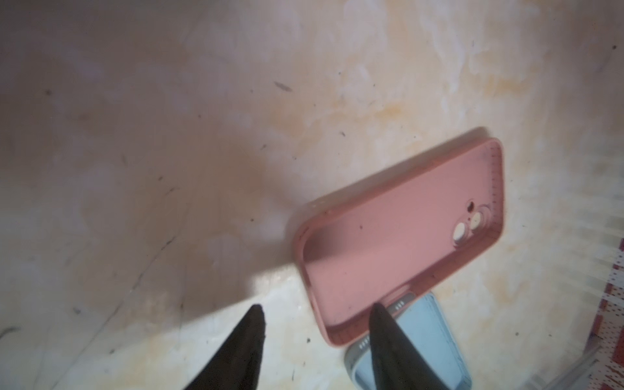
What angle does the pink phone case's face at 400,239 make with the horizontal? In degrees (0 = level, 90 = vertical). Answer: 1 degree
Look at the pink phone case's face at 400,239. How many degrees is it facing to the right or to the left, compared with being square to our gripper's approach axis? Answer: 23 degrees to the right
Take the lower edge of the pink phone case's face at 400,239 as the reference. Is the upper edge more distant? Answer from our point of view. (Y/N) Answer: N
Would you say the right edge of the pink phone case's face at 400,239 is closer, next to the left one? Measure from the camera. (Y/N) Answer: N
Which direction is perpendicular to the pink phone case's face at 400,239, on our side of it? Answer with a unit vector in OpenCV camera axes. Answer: x=0.37, y=0.22, z=-0.90
